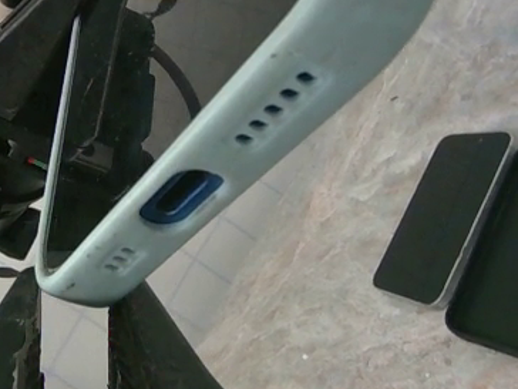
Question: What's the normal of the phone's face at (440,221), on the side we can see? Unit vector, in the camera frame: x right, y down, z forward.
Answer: [-0.76, -0.51, -0.41]

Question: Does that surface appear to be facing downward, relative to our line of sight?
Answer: no

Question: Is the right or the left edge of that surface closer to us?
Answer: the right edge

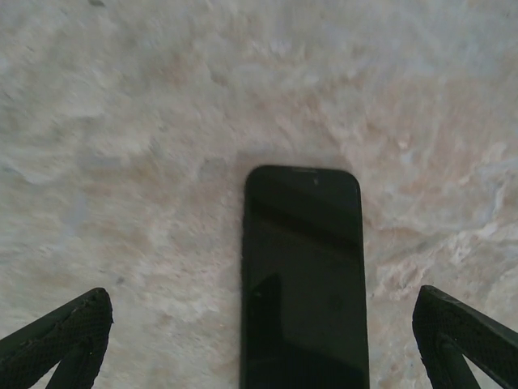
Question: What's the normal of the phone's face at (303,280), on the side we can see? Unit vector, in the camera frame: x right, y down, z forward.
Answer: [0.21, -0.20, -0.96]

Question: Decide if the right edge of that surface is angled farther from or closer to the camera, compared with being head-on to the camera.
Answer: farther from the camera

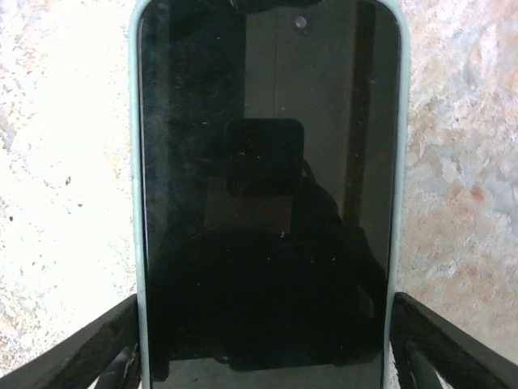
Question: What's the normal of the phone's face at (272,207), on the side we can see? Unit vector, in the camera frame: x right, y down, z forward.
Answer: [0.07, 0.07, -1.00]

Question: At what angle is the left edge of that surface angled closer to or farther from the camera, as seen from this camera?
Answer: closer to the camera by 6 degrees

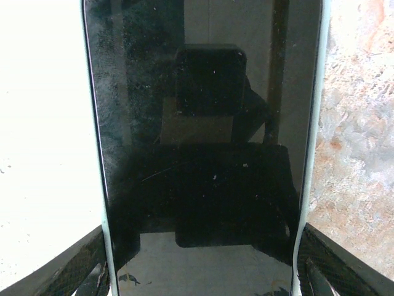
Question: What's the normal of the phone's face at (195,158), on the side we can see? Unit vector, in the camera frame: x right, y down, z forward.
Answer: [0.02, 0.22, -0.97]

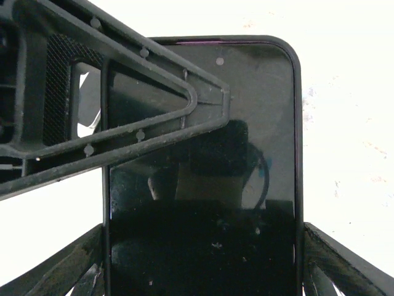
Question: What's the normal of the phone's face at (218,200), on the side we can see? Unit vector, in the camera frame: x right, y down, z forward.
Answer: [-0.05, -0.06, -1.00]

